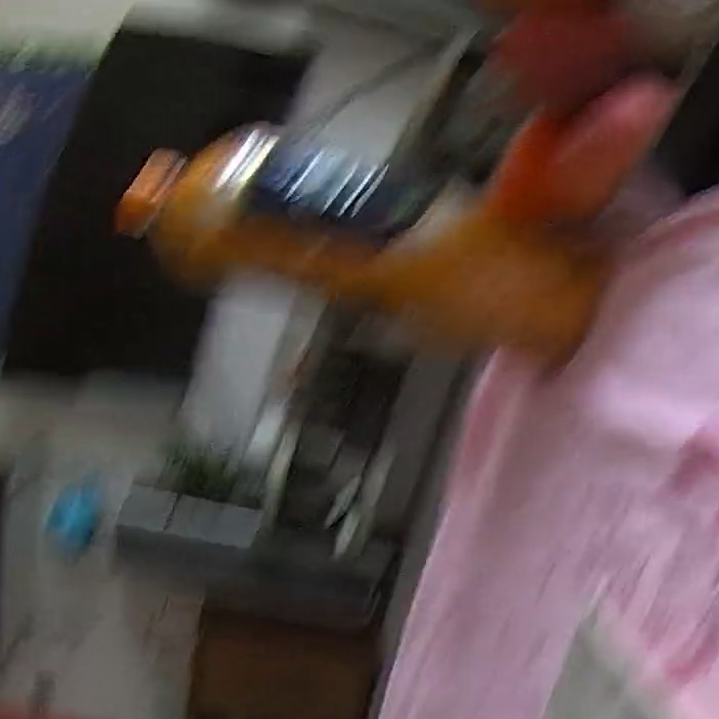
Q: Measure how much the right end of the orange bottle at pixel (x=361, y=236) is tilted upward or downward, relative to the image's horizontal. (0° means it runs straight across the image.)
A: 16 degrees downward
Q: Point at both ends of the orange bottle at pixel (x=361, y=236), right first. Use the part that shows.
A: (x=591, y=318) and (x=127, y=182)
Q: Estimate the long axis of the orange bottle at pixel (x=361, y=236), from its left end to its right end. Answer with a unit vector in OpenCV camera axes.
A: [0.95, 0.31, 0.03]
